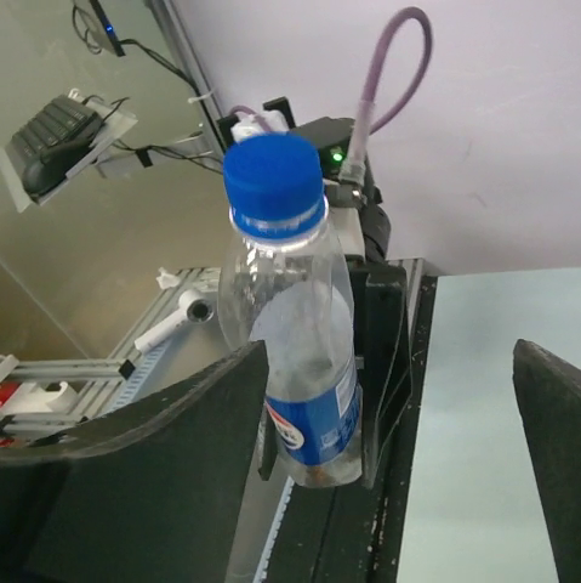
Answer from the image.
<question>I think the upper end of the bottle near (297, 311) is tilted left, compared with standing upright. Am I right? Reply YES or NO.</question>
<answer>NO</answer>
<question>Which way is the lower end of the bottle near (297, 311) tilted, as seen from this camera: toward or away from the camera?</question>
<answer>away</answer>
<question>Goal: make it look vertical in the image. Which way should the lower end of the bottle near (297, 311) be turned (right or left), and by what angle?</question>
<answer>turn it 12° left</answer>
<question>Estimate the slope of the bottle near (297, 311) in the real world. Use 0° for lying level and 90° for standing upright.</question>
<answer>79°</answer>
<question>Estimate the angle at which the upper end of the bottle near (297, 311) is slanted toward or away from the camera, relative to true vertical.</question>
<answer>8° toward</answer>
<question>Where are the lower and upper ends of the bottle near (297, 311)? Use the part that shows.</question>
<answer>(334, 486) and (260, 134)</answer>
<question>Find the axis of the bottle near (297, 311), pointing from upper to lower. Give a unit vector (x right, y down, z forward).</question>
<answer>(0.16, 0.74, 0.66)</answer>
